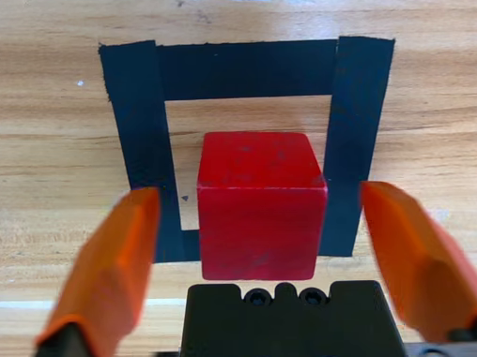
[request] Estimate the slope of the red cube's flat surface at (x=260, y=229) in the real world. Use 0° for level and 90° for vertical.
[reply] 2°
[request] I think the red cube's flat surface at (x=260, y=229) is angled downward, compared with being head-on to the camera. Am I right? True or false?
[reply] true
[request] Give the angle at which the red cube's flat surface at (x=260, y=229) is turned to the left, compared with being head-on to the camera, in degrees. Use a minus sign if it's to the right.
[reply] -4
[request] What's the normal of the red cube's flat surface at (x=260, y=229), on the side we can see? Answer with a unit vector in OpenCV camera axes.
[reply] x=0.00, y=0.50, z=-0.87
